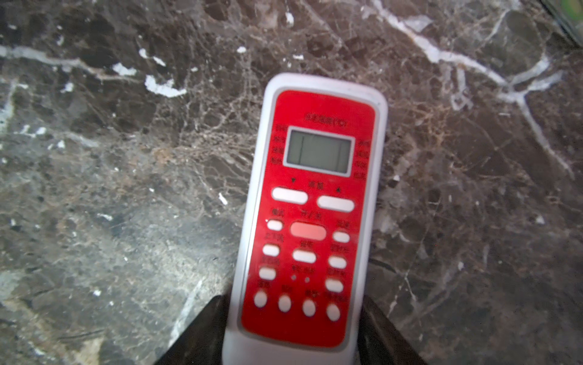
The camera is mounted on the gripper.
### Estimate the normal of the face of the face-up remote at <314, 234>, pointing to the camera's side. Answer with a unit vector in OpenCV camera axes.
x=0.02, y=-0.09, z=-1.00

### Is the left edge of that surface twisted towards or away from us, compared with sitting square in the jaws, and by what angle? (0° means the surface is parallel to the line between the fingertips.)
0 deg

